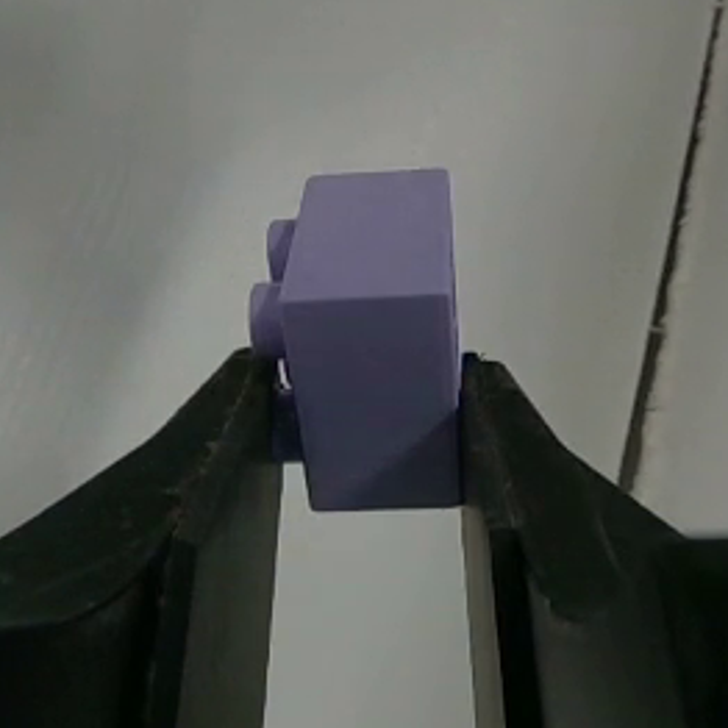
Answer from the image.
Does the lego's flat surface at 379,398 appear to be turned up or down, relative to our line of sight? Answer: down
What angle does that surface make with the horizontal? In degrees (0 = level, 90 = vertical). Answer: 51 deg
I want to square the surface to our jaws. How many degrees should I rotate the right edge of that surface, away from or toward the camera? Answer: turn it 2 deg toward the camera
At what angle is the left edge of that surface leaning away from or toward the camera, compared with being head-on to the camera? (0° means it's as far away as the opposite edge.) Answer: 0 deg
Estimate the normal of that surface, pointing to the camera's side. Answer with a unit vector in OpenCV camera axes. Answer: x=-0.01, y=0.60, z=-0.80
